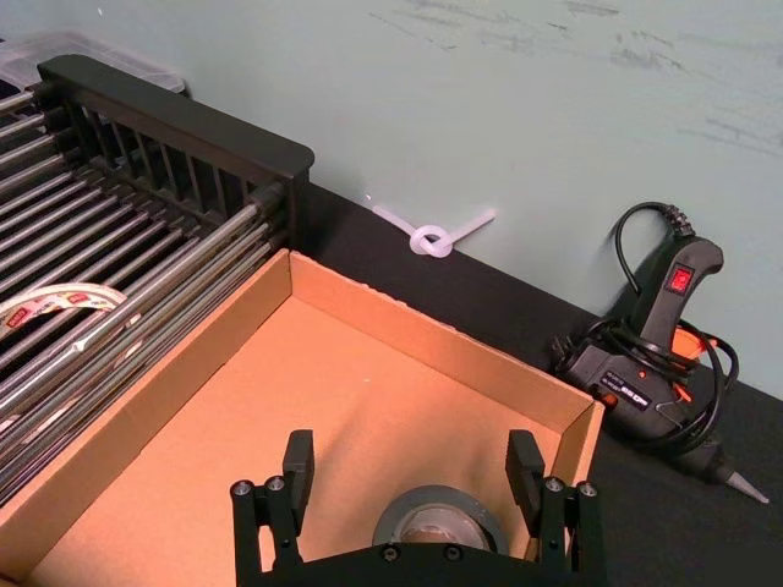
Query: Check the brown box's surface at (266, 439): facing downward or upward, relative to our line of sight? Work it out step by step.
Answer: Normal (right, down, forward): x=0.09, y=-0.67, z=-0.74
Result: up
